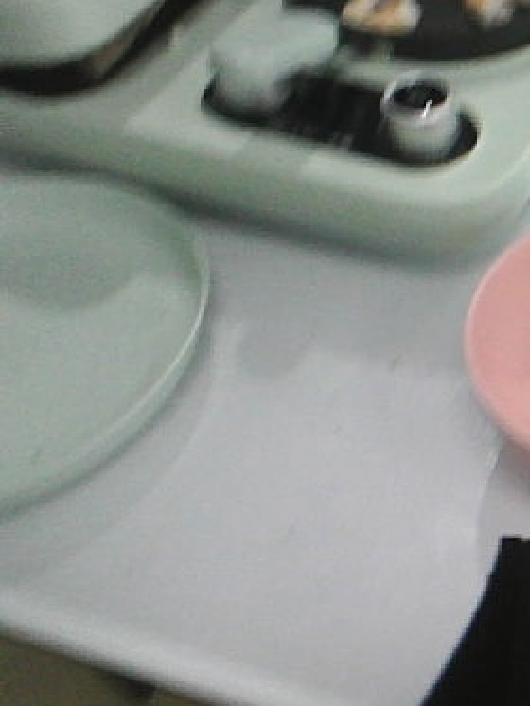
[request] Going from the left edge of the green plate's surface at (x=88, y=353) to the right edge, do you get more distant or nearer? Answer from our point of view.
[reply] Nearer
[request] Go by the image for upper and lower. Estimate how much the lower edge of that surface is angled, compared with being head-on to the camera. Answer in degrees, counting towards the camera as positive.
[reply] 42
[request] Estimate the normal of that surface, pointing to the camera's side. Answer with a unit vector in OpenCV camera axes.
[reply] (-0.24, -0.63, -0.74)
